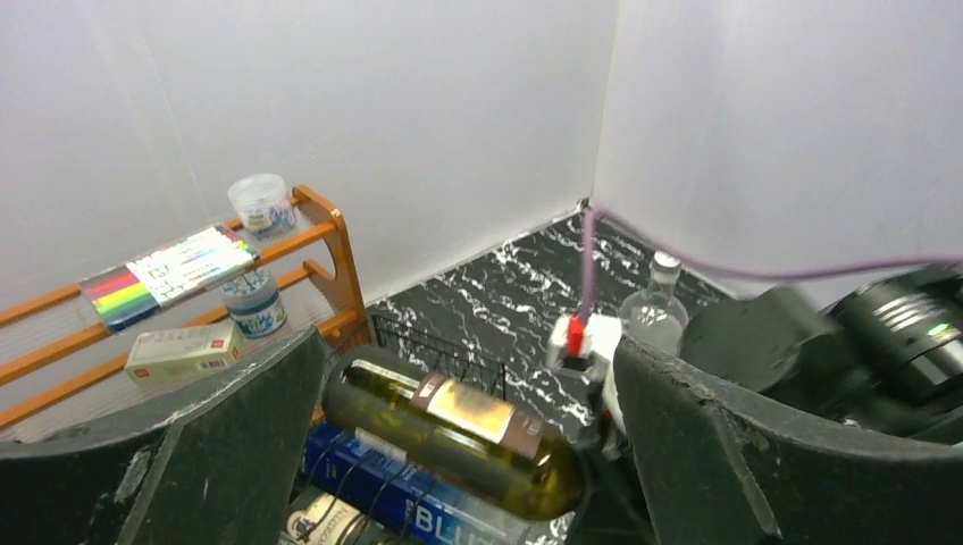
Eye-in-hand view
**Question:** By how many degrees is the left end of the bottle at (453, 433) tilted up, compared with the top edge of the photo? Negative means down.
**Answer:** 27

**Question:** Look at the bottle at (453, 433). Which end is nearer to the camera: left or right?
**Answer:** right

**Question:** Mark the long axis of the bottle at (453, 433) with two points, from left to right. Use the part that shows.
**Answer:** (333, 370) and (580, 498)

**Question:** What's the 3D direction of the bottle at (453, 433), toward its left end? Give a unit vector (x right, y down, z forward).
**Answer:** [-0.90, -0.39, 0.21]

